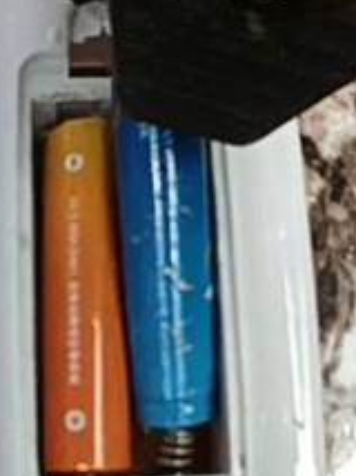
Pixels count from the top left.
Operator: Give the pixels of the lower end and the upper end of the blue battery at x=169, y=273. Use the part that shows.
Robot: x=175, y=432 and x=162, y=114
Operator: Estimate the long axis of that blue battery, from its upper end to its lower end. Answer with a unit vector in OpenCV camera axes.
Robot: (0.04, 0.98, -0.18)
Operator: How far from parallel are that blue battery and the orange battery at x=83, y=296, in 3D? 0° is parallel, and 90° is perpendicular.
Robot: 5 degrees
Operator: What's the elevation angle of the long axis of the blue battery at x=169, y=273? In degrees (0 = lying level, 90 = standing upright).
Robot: 6 degrees
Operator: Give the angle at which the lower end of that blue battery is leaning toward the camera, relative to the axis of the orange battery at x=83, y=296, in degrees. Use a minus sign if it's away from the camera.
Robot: -5
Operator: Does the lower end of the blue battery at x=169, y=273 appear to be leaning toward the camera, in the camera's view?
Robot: Yep
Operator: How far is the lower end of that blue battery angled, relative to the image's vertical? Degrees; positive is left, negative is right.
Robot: -2
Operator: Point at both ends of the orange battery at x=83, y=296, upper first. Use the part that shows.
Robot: x=72, y=119 and x=95, y=474
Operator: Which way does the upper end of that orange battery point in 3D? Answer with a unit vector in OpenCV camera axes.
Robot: (-0.09, -0.96, 0.26)
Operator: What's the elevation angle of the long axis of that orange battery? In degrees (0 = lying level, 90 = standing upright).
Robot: 1 degree
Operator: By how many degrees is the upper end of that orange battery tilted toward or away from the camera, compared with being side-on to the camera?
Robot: 12 degrees away
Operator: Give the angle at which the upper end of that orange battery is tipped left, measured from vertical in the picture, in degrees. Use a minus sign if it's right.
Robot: 4
